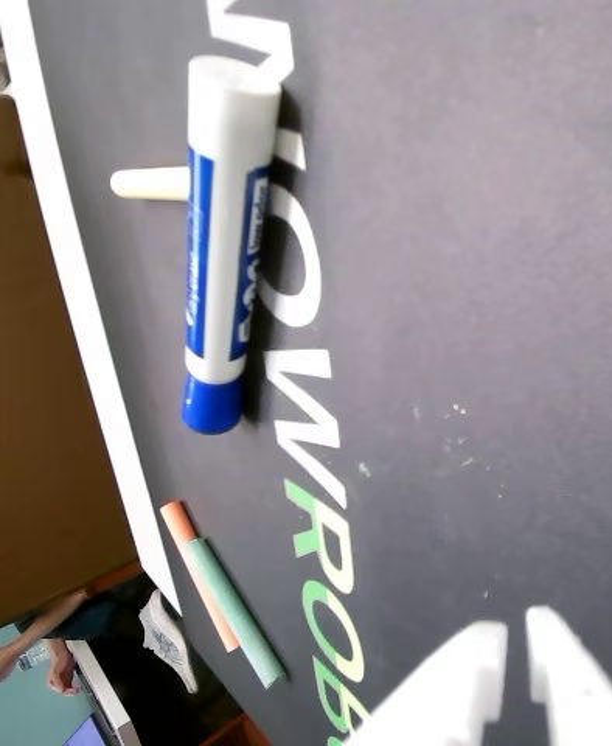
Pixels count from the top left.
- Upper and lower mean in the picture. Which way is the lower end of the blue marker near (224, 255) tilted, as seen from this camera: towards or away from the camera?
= away
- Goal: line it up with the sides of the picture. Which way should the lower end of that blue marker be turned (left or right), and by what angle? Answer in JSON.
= {"turn": "right", "degrees": 4}
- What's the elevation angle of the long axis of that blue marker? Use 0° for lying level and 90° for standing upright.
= 1°
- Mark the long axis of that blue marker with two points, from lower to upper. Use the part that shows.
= (213, 432) and (238, 60)
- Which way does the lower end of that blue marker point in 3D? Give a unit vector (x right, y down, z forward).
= x=-0.14, y=0.70, z=0.70
